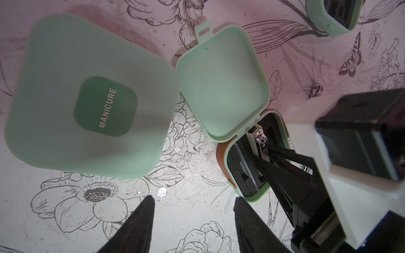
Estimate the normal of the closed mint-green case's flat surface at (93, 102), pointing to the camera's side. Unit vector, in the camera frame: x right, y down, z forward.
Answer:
x=0.42, y=0.19, z=-0.89
